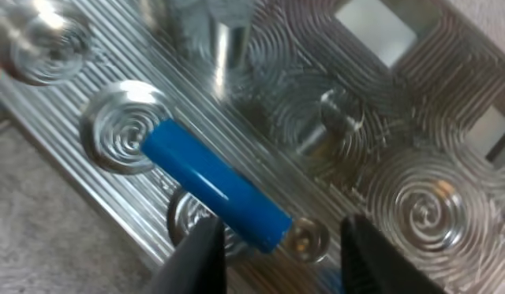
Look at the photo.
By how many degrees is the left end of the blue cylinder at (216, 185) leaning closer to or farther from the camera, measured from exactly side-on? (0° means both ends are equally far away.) 1° farther.
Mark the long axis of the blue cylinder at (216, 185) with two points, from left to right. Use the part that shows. (153, 130) and (280, 241)
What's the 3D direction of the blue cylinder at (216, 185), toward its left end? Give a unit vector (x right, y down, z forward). (-0.76, -0.65, 0.01)
